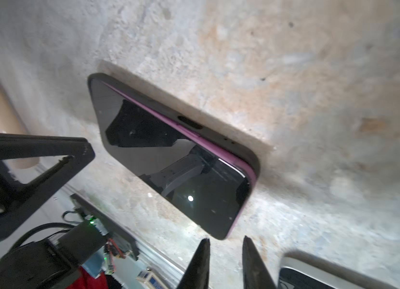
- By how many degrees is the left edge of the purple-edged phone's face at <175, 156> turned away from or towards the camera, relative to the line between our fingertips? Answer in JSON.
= {"direction": "away", "degrees": 31}
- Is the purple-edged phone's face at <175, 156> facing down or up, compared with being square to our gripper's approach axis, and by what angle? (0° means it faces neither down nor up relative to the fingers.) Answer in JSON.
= {"direction": "down", "degrees": 4}
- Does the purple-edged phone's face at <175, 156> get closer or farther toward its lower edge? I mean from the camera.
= Farther.
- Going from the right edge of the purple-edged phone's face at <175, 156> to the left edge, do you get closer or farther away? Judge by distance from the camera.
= Farther away.
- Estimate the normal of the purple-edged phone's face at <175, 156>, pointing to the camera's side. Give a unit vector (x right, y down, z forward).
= x=-0.60, y=0.39, z=-0.70
